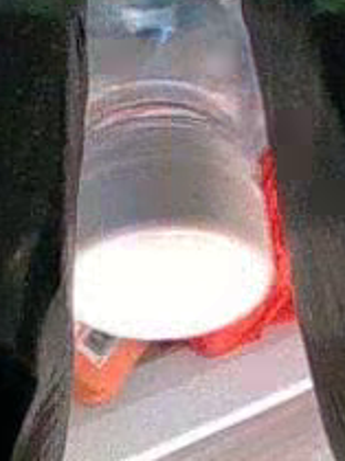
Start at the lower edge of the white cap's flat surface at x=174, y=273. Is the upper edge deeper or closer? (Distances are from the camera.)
closer
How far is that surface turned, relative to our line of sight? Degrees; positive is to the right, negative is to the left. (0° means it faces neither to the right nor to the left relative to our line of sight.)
0
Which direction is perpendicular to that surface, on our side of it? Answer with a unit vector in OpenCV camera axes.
[0.00, 0.74, -0.67]
